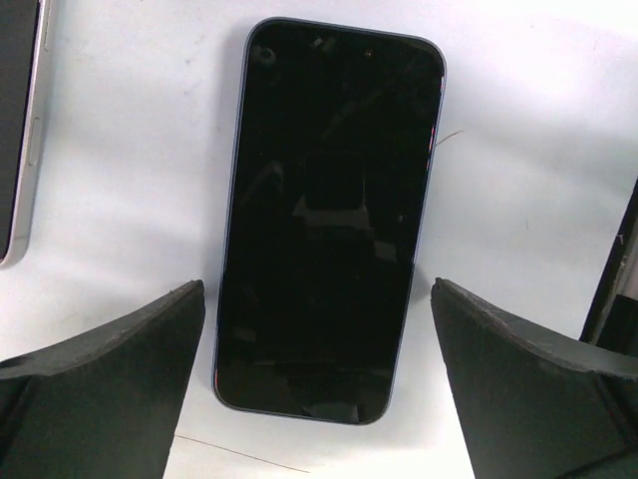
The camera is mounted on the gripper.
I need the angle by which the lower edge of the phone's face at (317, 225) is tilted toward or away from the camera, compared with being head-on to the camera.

away by 6°

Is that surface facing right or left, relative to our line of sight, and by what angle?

0°

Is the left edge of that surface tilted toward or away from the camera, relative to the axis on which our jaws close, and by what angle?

0°

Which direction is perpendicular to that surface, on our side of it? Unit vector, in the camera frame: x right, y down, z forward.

x=0.00, y=0.15, z=-0.99

